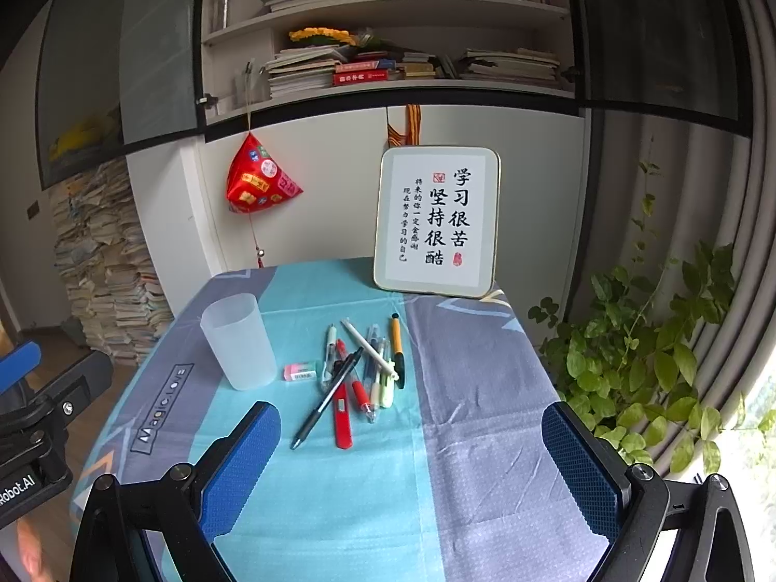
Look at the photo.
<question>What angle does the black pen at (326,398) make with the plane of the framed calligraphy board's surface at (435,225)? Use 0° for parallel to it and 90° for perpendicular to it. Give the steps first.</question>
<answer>Ends: lower (292,450); upper (360,347)
Axis, upper to lower (right, down, forward): x=-0.43, y=0.59, z=-0.68
Other normal: x=-0.32, y=0.08, z=-0.94
Result: 56 degrees</answer>
